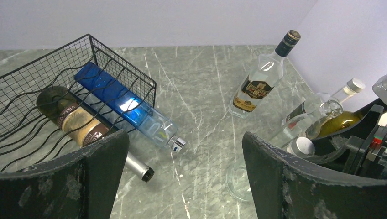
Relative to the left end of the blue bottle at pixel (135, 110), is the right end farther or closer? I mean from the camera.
Closer.

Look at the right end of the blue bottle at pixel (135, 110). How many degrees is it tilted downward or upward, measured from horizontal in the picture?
Downward by 39 degrees.

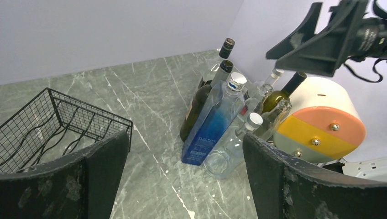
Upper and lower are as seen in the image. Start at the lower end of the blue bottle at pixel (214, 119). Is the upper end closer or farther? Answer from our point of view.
Closer.

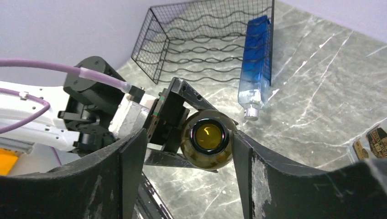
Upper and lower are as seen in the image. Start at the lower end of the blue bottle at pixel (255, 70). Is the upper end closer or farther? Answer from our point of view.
Farther.

